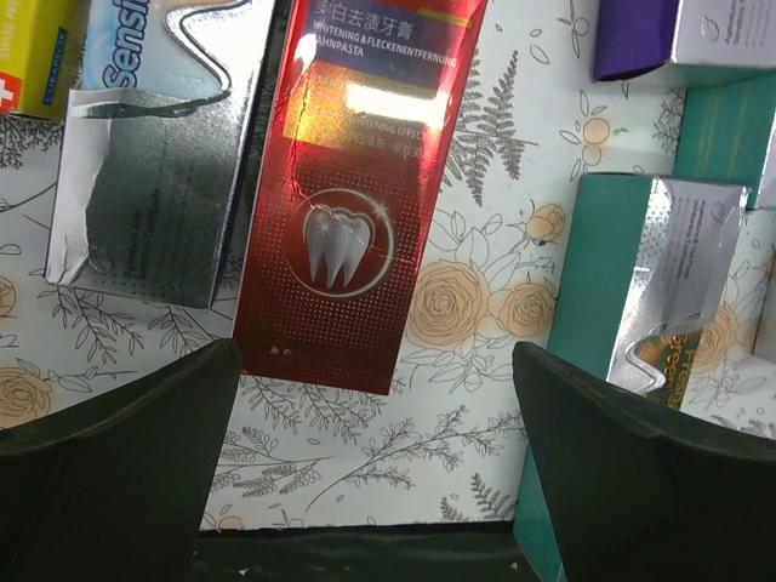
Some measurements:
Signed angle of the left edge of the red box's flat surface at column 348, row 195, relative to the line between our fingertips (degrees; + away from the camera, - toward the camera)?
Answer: -11
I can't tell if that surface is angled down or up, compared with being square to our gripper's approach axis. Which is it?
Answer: Up.
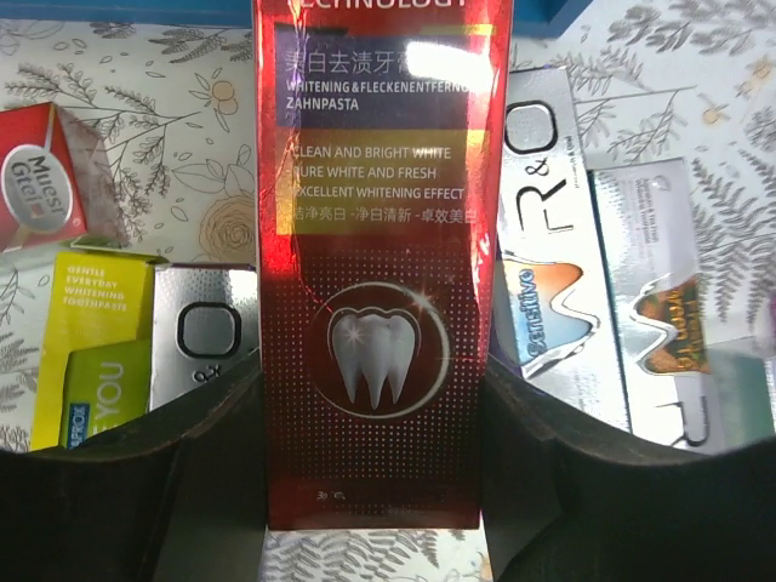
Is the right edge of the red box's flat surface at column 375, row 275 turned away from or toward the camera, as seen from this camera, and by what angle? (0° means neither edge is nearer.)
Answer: 0 degrees.
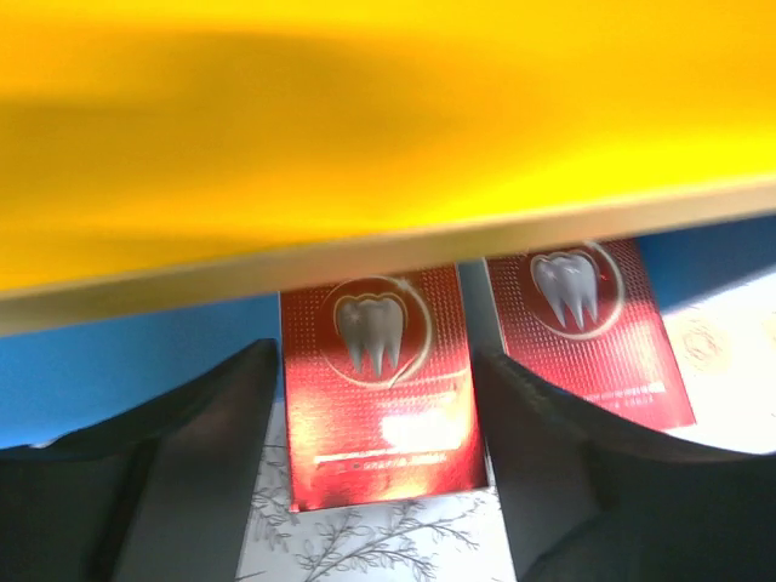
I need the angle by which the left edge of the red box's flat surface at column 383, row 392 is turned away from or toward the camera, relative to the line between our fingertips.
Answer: Toward by 3 degrees.
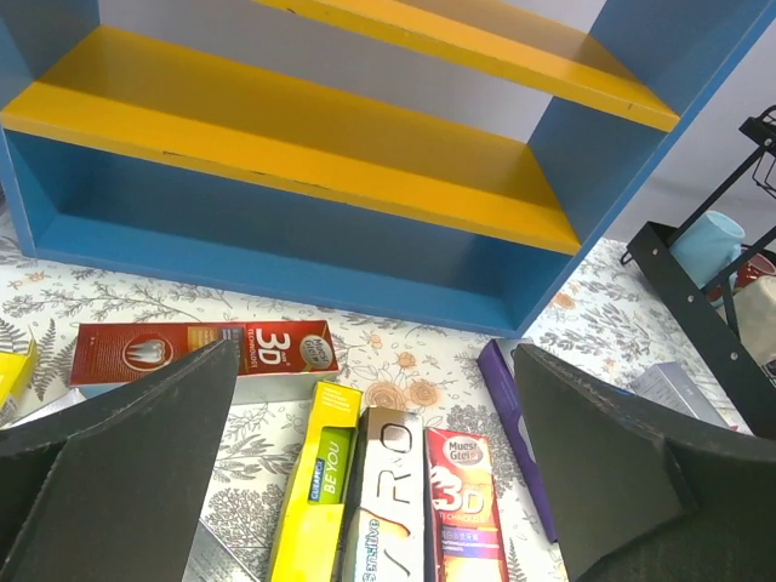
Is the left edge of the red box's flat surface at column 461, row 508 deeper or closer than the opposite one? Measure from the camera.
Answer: Closer.
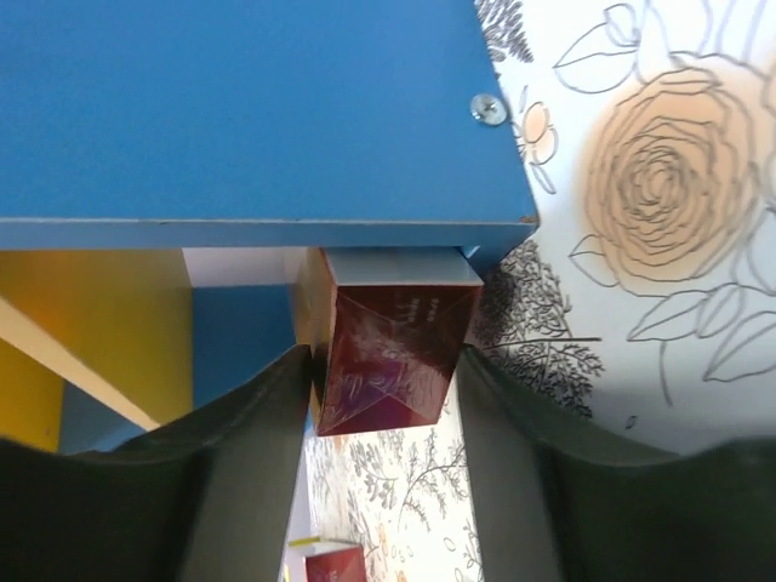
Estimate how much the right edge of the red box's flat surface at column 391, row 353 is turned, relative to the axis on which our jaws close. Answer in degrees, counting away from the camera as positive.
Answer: 14
